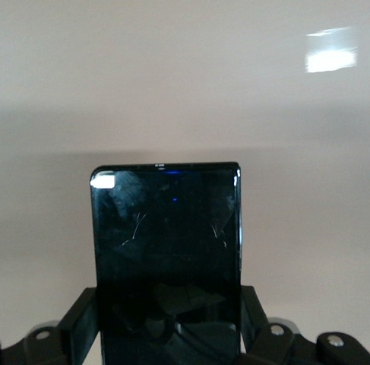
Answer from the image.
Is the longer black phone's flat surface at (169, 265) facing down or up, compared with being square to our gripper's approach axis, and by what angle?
Down by 1 degree
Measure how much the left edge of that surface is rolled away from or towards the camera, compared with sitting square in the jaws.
0 degrees
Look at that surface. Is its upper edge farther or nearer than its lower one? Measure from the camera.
Nearer
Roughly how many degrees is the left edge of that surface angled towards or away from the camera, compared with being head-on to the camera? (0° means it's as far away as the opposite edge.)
Away from the camera by 4 degrees
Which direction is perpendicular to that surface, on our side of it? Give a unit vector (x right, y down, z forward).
(-0.01, 0.10, -0.99)
